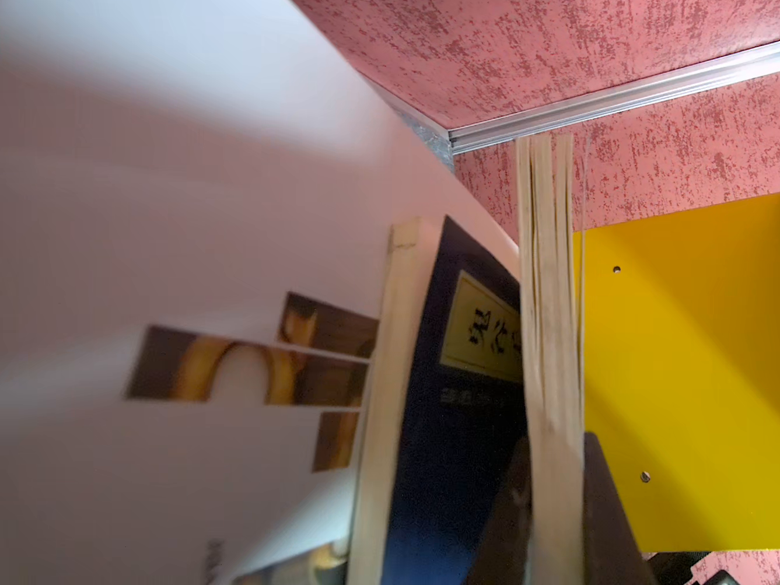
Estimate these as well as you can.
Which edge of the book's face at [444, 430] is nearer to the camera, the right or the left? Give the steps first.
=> Normal (right, down, forward): [0.75, -0.05, -0.66]
Result: Left
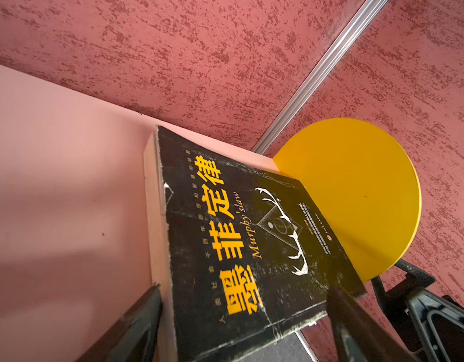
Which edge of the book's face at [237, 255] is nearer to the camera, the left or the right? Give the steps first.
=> Normal (right, down, forward): [0.58, -0.61, -0.53]
Result: Left
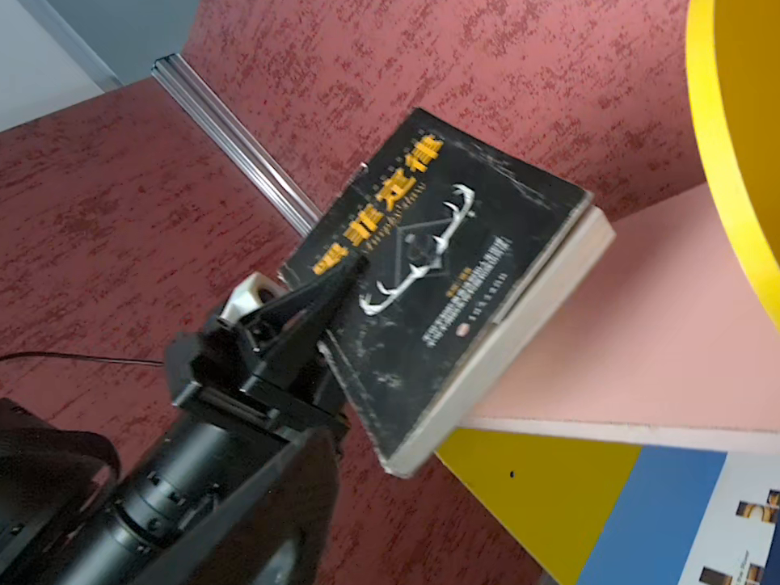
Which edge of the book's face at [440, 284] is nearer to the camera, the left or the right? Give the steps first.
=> Normal (right, down, forward): [-0.69, -0.48, -0.53]
Result: Right
